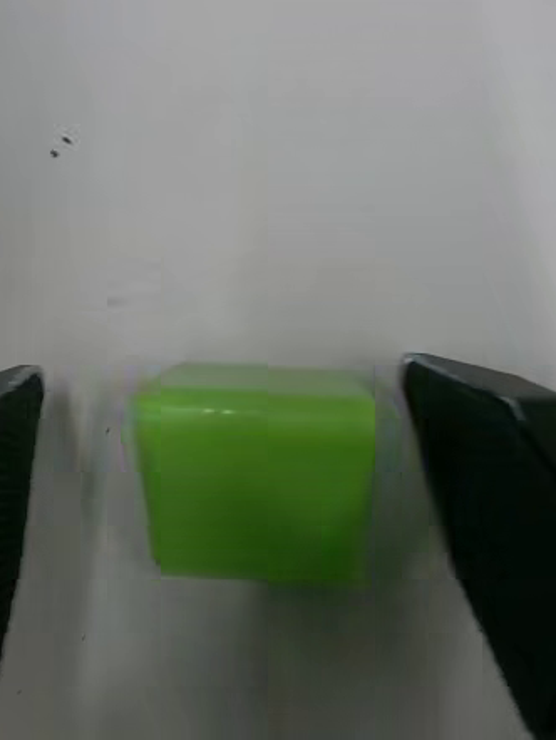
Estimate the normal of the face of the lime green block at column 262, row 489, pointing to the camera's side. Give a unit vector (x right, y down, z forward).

[-0.05, 0.42, -0.91]

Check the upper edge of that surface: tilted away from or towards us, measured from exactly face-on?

towards

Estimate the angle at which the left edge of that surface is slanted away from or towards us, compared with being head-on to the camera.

away by 5°

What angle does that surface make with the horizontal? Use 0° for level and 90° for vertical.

49°

